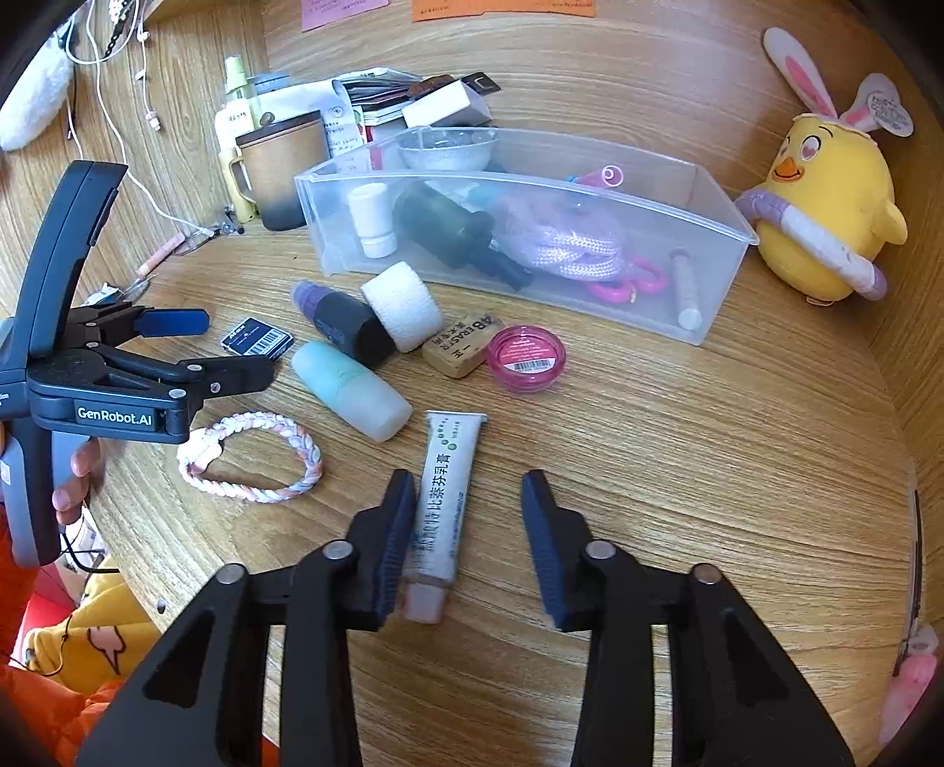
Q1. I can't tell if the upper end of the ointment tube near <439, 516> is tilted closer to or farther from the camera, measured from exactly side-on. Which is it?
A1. farther

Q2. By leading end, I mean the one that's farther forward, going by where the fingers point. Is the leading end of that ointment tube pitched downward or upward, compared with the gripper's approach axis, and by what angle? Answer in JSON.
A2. {"direction": "up", "degrees": 39}

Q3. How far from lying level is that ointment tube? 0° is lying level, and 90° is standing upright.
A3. 4 degrees

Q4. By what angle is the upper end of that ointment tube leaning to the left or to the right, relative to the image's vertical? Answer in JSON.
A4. {"direction": "right", "degrees": 11}

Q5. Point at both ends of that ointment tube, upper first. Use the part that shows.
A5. <460, 409> and <419, 623>

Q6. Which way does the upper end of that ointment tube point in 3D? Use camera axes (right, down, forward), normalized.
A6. [0.14, -0.79, 0.60]

